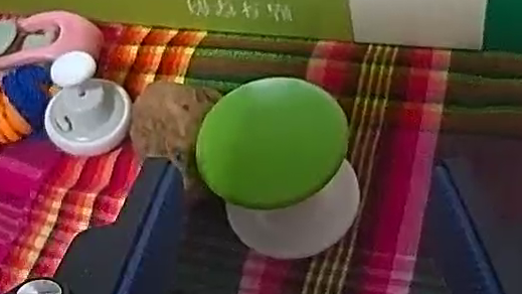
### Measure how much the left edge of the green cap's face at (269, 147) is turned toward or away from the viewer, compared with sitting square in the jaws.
away by 9 degrees

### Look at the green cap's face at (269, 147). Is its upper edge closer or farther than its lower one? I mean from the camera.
farther

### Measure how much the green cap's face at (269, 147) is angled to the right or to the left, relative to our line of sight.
left by 13 degrees

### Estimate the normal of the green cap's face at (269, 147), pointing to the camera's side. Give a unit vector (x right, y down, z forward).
[-0.21, -0.52, -0.83]

